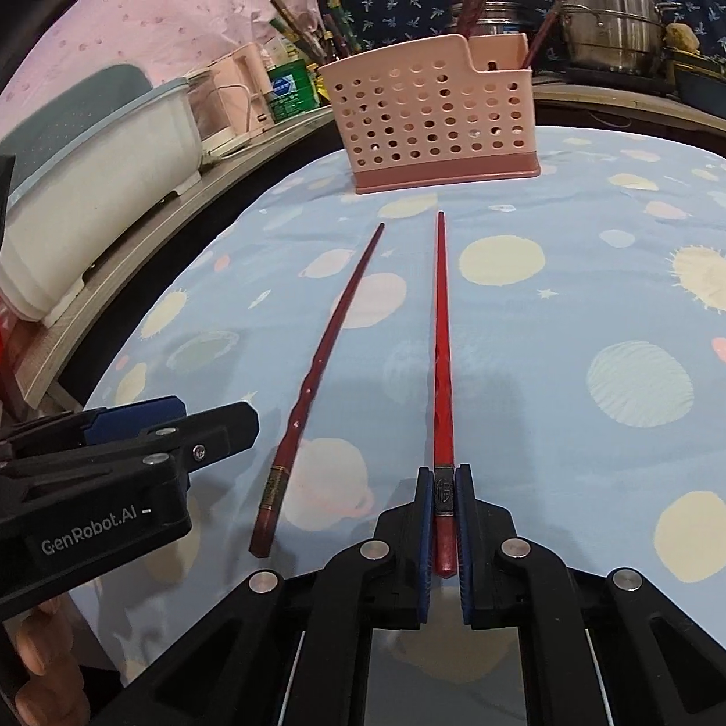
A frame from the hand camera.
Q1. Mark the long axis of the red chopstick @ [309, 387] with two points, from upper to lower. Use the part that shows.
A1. [383, 223] and [256, 557]

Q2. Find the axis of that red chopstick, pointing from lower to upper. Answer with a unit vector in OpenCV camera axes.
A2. x=0.24, y=-0.76, z=0.60

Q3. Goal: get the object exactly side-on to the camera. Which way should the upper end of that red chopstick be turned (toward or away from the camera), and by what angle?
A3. turn it 40° toward the camera

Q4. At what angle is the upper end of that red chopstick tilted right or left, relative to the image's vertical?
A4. 21° right

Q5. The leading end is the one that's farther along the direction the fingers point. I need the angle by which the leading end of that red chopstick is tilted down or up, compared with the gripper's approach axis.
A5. 40° up

